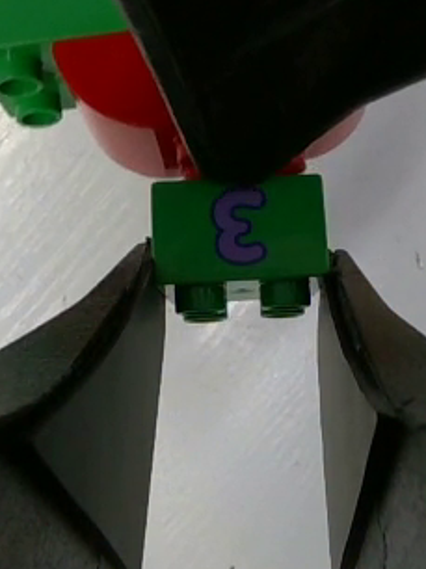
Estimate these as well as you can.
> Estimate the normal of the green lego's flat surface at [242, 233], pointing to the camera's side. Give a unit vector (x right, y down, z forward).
[-0.07, -0.02, -1.00]
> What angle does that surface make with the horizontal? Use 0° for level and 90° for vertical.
19°
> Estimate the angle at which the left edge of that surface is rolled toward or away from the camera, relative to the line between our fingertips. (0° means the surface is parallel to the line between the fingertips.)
toward by 1°
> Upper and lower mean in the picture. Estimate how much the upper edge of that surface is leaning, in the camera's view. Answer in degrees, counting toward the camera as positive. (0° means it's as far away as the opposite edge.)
-5
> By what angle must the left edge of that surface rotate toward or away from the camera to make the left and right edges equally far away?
turn it toward the camera by 2°
